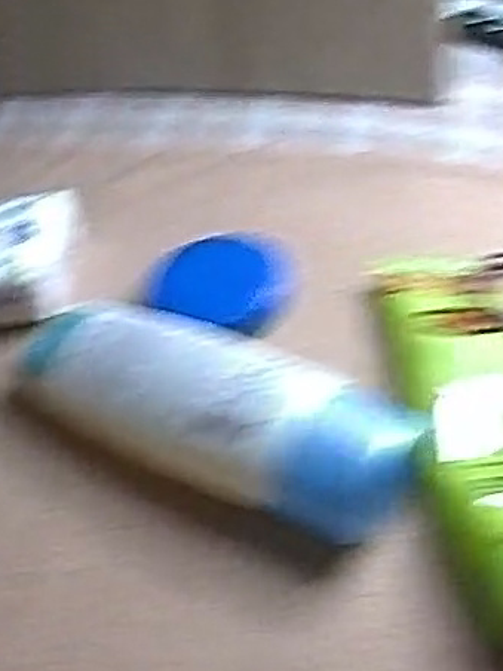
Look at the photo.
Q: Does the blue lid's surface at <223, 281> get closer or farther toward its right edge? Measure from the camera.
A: Closer
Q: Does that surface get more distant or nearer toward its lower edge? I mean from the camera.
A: Nearer
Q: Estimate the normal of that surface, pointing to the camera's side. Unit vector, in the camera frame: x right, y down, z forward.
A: x=-0.20, y=-0.65, z=-0.73
